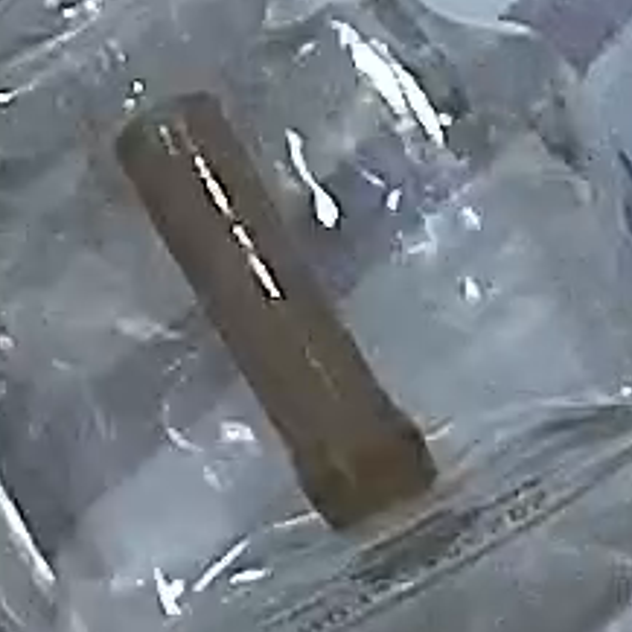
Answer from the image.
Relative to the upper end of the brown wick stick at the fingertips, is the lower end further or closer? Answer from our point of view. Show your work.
Ends: lower (x=389, y=516); upper (x=156, y=109)
Axis, upper to lower (right, down, forward): [0.47, 0.83, -0.30]
Result: closer
